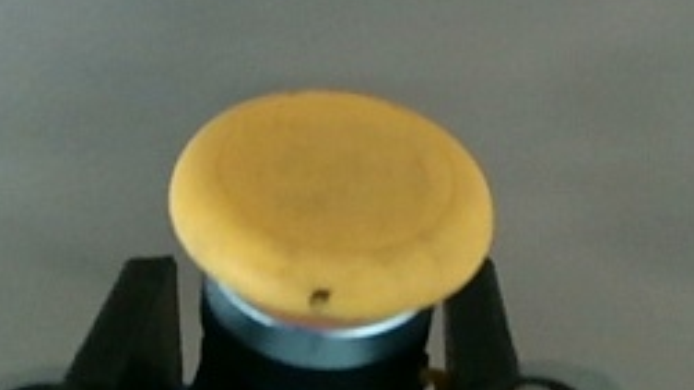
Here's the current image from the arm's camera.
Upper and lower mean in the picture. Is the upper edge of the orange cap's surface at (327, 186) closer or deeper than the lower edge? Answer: Deeper.
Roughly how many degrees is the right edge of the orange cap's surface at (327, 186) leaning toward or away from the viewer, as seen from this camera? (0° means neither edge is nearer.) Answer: 9 degrees away.
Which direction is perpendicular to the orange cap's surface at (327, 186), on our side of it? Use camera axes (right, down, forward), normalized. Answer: [0.12, -0.73, -0.67]
